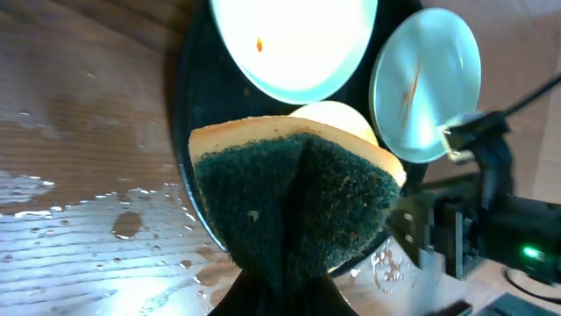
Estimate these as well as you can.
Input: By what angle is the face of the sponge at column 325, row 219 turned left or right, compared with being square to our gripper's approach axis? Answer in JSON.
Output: {"direction": "right", "degrees": 4}
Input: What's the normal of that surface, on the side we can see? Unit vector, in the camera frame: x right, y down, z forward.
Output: [0.06, 0.02, -1.00]
